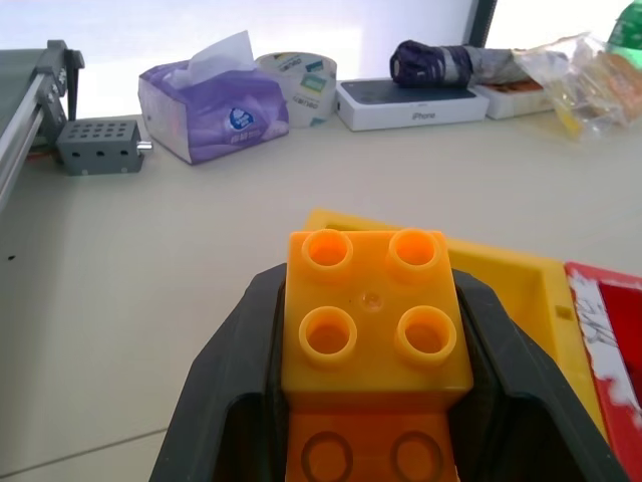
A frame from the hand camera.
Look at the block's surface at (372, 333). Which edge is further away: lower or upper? upper
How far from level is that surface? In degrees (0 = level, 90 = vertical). 17°
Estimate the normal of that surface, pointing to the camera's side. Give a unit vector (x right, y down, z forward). [-0.03, -0.55, -0.83]
